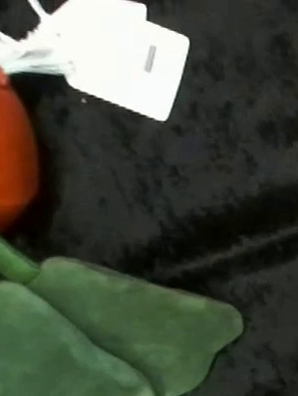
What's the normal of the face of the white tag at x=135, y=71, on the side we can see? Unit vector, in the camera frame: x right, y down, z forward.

x=-0.31, y=0.06, z=-0.95

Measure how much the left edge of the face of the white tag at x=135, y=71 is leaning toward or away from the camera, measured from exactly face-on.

Away by 19°

